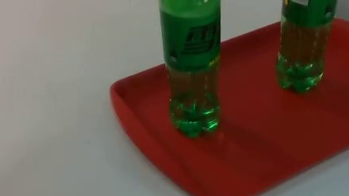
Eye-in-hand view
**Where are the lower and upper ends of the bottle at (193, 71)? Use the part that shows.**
(195, 136) and (190, 0)

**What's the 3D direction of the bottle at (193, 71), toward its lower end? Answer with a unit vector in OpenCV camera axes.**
(0.06, 0.75, 0.66)

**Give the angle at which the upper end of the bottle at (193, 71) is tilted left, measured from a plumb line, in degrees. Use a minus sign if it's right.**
-1

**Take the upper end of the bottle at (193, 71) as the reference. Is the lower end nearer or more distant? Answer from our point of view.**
more distant

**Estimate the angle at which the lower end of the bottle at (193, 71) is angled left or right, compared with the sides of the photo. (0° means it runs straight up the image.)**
right by 2°

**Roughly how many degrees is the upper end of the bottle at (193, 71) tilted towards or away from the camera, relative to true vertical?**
towards by 5°

